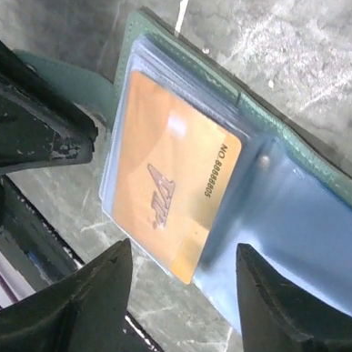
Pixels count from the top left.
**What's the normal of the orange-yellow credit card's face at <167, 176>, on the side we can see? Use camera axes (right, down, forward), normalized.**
(-0.65, 0.37, -0.67)

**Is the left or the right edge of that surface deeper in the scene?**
left

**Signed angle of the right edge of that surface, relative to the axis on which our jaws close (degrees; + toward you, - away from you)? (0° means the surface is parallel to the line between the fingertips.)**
38

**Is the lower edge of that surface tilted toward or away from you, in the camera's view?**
away

